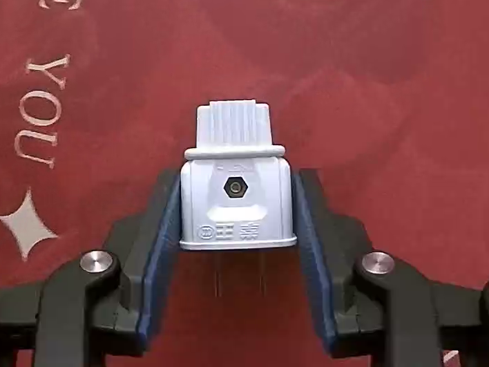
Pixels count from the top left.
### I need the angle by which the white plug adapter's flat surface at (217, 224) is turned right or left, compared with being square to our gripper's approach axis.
left by 4°

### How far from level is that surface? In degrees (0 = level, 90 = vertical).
17°

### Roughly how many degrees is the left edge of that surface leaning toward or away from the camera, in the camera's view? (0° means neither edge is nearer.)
away from the camera by 5°

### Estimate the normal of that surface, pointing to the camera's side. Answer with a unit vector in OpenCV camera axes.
(-0.03, -0.16, -0.99)

